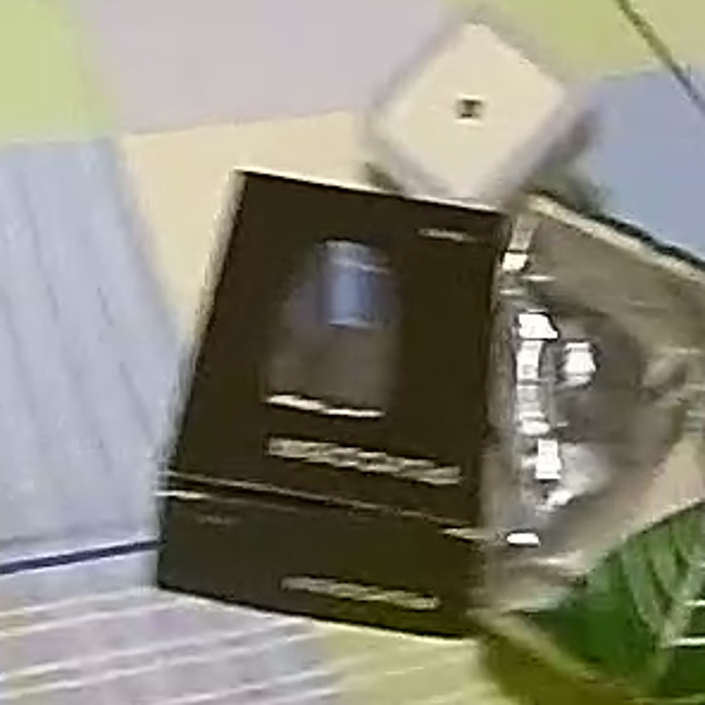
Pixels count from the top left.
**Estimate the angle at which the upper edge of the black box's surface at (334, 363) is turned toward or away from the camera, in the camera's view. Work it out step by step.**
Normal (right, down, forward): [0.15, -0.73, -0.67]
Result: away by 47°

